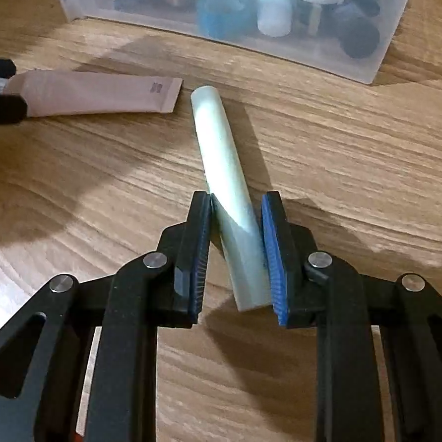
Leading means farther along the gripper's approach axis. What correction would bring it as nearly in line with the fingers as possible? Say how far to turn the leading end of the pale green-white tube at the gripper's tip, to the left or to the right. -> Turn it to the right by 16 degrees.
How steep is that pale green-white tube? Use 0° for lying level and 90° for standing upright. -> 1 degree.
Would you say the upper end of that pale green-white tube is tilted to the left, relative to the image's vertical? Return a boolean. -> True
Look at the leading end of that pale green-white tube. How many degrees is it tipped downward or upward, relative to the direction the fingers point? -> Upward by 37 degrees.
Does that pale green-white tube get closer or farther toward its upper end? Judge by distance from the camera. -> Farther.
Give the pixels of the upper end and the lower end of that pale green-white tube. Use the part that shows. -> [202, 86] and [258, 307]
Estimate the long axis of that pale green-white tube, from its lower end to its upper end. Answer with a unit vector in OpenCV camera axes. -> [-0.21, -0.91, 0.35]
